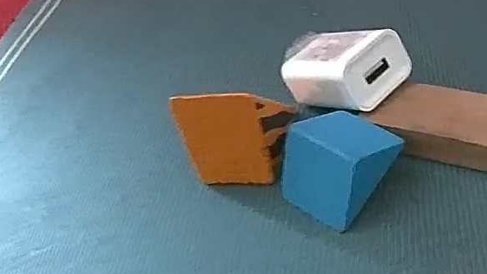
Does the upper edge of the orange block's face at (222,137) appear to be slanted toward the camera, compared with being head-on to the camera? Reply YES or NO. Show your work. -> Normal (right, down, forward): [-0.24, 0.66, -0.71]
Result: YES
